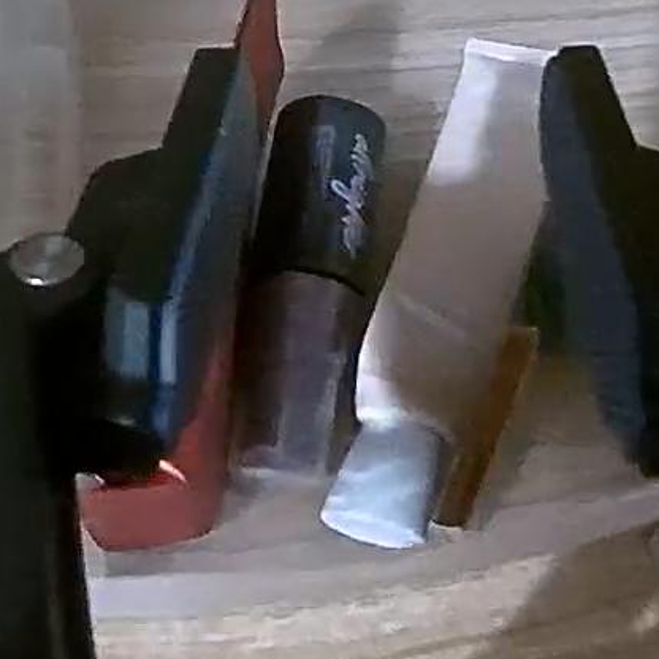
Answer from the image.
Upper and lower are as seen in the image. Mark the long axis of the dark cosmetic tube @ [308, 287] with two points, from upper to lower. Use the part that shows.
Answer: [338, 97] and [280, 475]
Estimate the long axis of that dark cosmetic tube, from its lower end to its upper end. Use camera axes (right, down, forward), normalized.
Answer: (0.14, -0.97, 0.22)
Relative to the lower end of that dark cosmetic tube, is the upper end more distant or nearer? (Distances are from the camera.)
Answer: more distant
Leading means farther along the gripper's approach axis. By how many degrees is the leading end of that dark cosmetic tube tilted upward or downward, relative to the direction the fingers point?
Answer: 32° upward
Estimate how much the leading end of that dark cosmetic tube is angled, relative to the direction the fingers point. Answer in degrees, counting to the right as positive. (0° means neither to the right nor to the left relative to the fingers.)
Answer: 7
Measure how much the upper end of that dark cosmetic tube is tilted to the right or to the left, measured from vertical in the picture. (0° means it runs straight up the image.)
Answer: 9° to the right
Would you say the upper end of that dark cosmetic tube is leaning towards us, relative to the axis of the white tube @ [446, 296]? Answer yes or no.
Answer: yes
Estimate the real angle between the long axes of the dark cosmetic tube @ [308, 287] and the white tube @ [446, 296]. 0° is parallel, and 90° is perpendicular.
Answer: 21°
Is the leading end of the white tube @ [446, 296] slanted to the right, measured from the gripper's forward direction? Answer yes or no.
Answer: yes
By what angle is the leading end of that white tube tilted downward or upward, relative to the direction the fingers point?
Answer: 13° upward
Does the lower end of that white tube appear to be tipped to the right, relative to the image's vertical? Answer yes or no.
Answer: no
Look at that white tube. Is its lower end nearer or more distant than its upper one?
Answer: nearer
